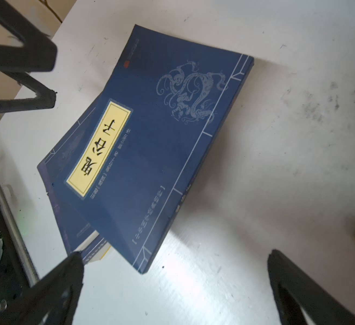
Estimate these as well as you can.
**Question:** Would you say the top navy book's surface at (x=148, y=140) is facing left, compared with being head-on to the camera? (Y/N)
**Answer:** Y

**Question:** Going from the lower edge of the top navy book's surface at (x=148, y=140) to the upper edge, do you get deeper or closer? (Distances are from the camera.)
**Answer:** deeper

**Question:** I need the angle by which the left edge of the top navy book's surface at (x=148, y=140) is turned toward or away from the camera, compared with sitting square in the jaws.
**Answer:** away by 21 degrees

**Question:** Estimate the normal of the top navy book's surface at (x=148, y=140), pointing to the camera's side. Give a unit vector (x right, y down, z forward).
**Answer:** x=-0.32, y=-0.22, z=-0.92

